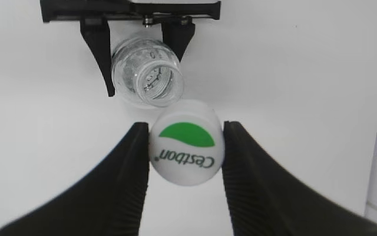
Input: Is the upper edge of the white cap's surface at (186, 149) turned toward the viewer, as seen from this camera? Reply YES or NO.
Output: YES
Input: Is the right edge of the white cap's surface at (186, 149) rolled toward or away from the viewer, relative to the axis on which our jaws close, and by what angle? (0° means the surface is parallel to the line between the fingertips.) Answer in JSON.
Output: {"direction": "toward", "degrees": 7}
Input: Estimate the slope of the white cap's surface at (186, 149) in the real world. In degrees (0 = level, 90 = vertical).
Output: 21°
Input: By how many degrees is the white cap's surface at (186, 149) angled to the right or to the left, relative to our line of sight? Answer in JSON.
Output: {"direction": "left", "degrees": 7}
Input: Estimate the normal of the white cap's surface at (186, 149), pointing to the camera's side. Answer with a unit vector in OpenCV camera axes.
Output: x=-0.10, y=0.31, z=-0.94
